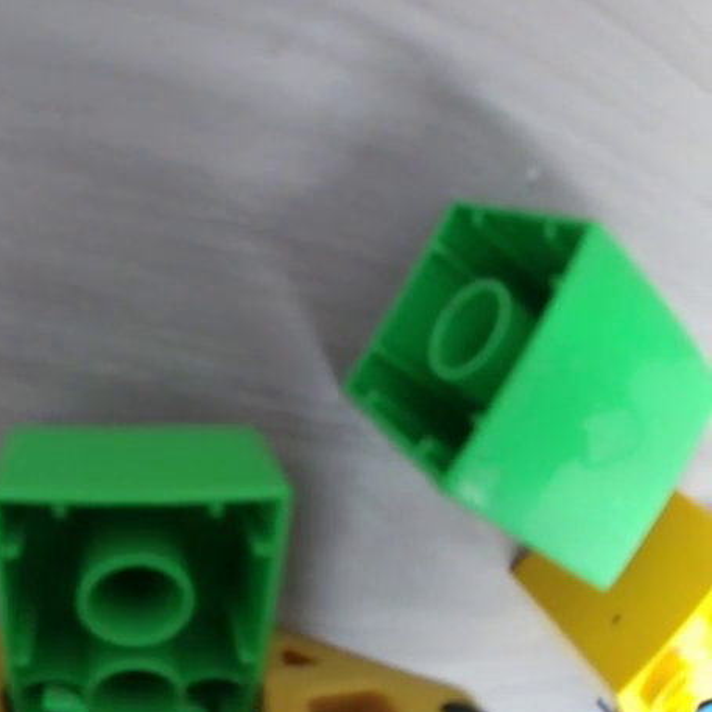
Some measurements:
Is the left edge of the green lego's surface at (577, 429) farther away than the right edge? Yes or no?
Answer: no
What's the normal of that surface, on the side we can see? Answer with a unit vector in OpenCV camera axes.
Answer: x=0.36, y=0.26, z=-0.90
